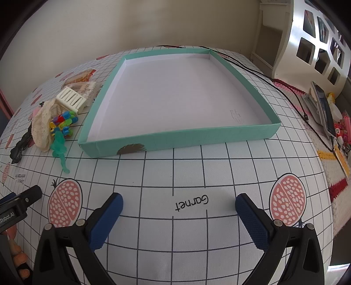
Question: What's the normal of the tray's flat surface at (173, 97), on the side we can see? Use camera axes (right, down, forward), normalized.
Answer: [-0.02, -0.59, -0.81]

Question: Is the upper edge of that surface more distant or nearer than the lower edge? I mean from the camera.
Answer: More distant.

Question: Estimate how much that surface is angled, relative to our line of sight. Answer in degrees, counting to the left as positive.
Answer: 3

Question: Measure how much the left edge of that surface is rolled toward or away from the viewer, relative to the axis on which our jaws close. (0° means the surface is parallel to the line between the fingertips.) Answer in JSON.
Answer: {"direction": "away", "degrees": 1}

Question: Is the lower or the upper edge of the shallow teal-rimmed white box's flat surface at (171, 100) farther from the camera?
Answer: Upper.

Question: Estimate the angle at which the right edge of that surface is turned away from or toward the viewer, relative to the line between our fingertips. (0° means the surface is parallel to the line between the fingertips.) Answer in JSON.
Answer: {"direction": "toward", "degrees": 1}

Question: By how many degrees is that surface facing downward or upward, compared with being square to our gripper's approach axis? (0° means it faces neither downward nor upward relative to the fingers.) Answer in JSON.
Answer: {"direction": "up", "degrees": 46}

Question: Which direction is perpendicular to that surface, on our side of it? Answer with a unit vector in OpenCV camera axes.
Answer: [-0.03, -0.59, -0.81]

